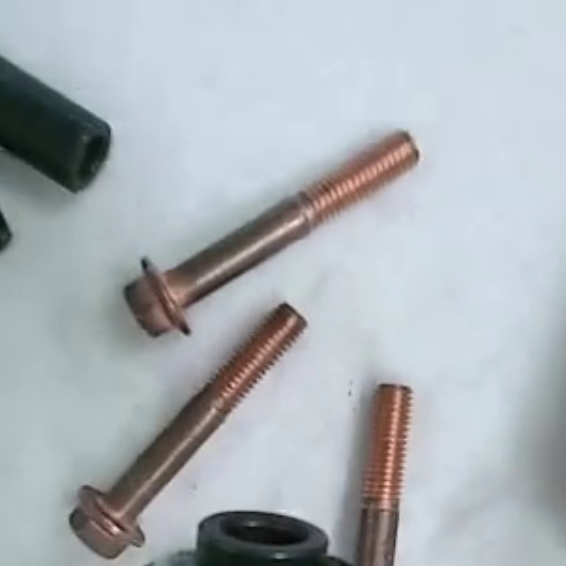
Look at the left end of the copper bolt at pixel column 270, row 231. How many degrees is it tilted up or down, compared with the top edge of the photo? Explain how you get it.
Ends: left column 135, row 316; right column 413, row 142
Result: down by 32 degrees
